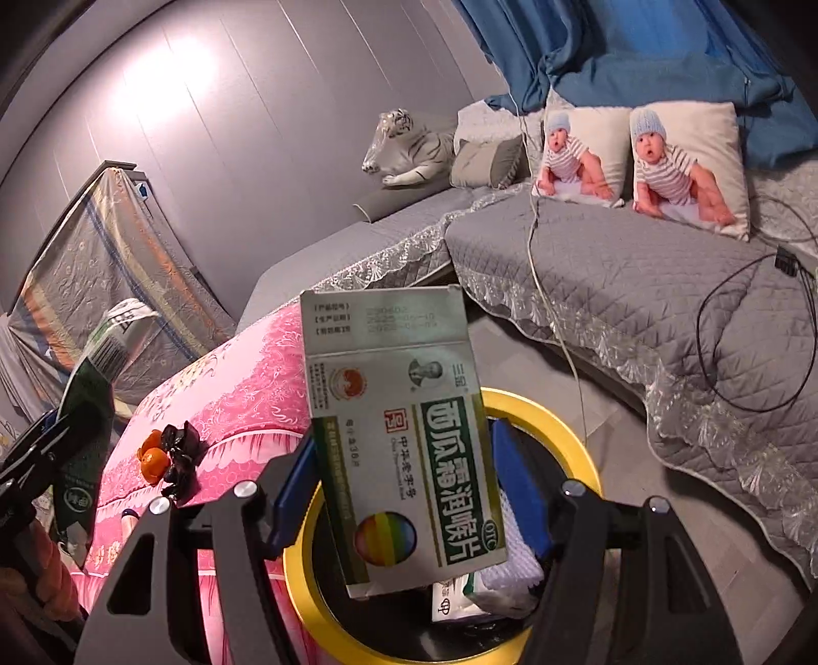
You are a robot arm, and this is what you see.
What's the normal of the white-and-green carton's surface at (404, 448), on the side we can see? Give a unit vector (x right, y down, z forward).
[0.21, -0.32, -0.92]

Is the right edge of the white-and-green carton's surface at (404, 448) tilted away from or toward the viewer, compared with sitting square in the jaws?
Away from the viewer.

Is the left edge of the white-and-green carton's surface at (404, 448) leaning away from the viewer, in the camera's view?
No.

